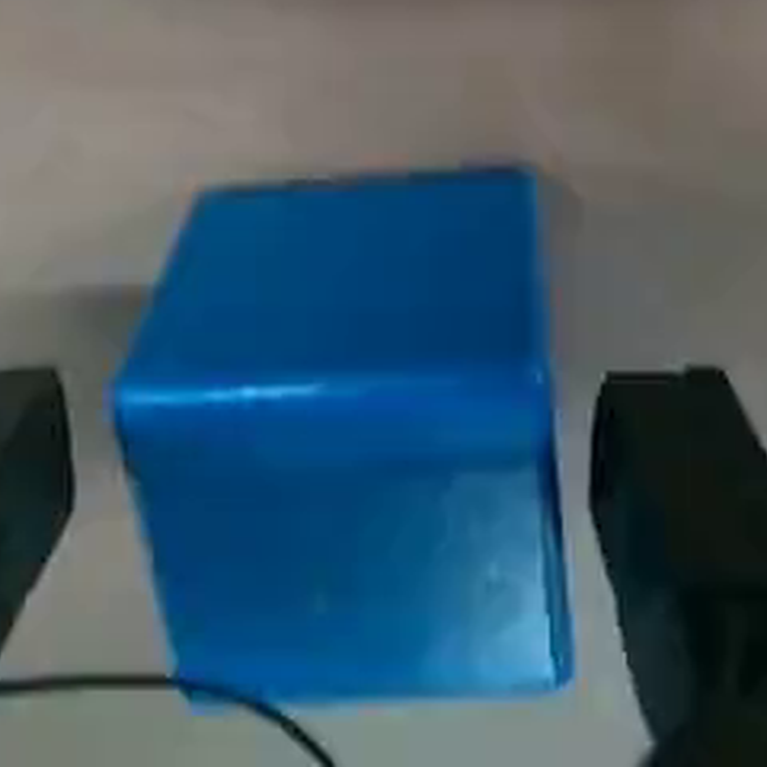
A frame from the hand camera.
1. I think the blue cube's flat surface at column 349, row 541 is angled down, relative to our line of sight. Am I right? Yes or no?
Yes.
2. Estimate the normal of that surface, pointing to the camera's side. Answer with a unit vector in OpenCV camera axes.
[-0.07, 0.59, -0.80]
